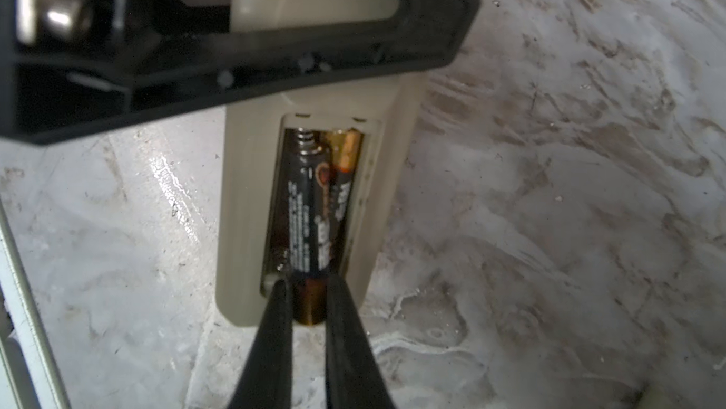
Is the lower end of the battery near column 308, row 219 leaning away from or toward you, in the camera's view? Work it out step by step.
Ends: lower column 310, row 324; upper column 306, row 128
Axis, upper to lower (right, down, forward): x=-0.03, y=0.88, z=0.48
Result: away
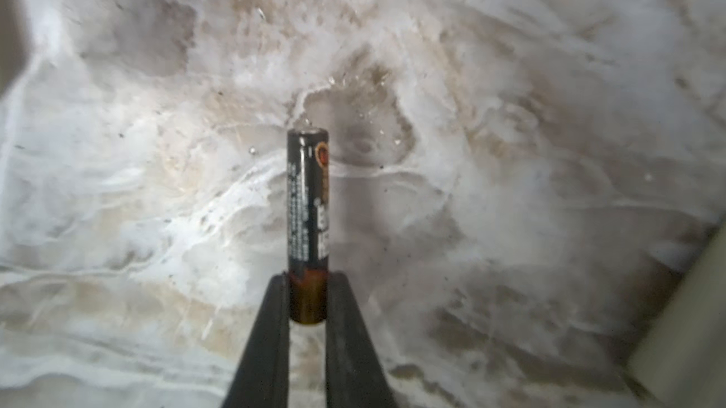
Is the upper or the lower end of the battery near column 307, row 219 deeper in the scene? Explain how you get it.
Ends: upper column 308, row 128; lower column 305, row 324
Axis, lower to upper (right, down, forward): x=0.03, y=-0.98, z=-0.21
Result: lower
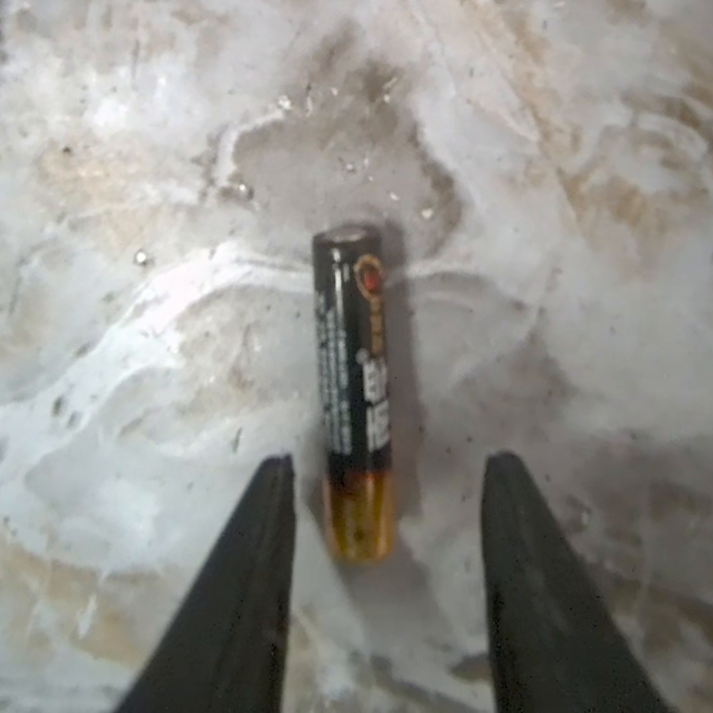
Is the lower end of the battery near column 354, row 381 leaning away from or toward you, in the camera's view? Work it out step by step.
Ends: lower column 362, row 563; upper column 348, row 224
Axis, upper to lower (right, down, forward): x=0.05, y=0.93, z=0.37
Result: away
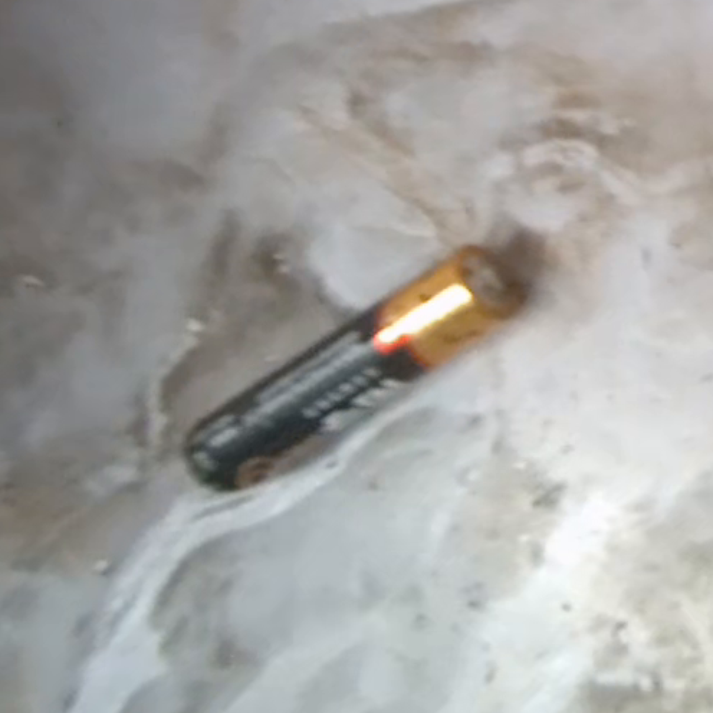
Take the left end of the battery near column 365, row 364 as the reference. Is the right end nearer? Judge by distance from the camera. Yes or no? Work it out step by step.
Ends: right column 509, row 268; left column 195, row 477
Axis, left to right (right, down, forward): x=0.66, y=-0.46, z=-0.59
Result: yes
